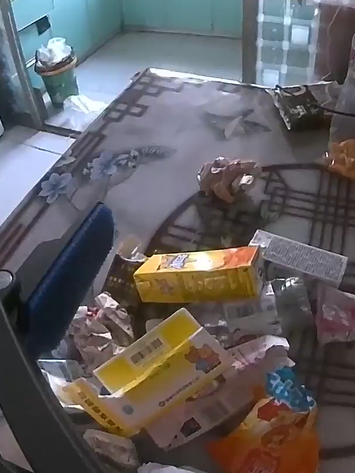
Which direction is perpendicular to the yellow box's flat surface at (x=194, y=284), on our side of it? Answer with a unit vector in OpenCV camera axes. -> x=-0.36, y=0.24, z=-0.90
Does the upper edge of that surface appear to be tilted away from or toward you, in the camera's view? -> toward
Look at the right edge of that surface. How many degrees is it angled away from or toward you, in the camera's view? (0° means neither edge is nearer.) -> toward by 20°
